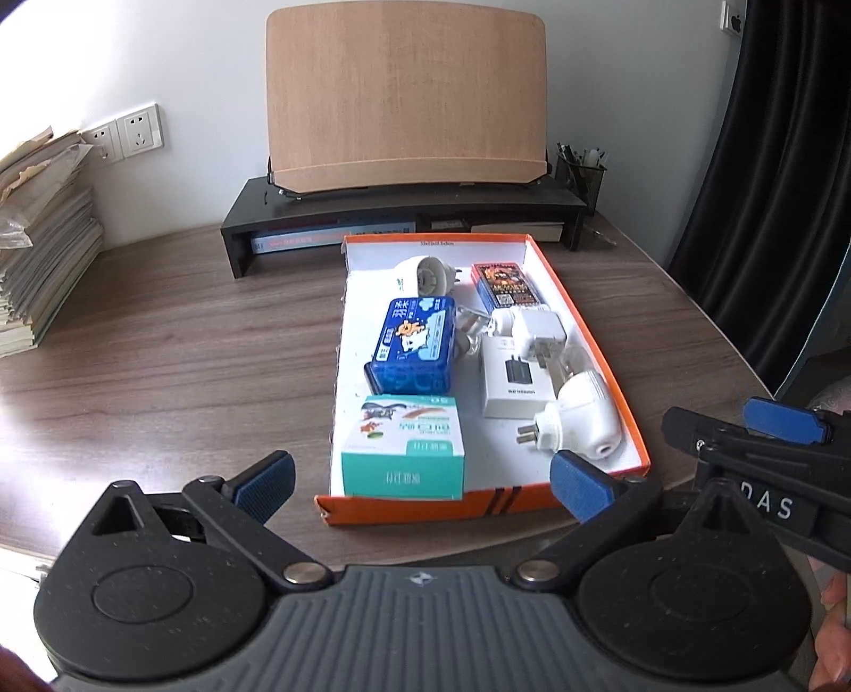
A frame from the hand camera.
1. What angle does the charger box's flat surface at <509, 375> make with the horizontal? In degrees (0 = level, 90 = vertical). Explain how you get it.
Normal (right, down, forward): (0.00, -0.73, -0.68)
Up: (0.03, -0.74, -0.68)
Result: 2°.
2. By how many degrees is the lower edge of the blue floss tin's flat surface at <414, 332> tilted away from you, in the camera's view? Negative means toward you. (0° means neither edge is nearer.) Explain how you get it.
Normal (right, down, forward): (-0.14, -0.73, -0.67)
Result: -49
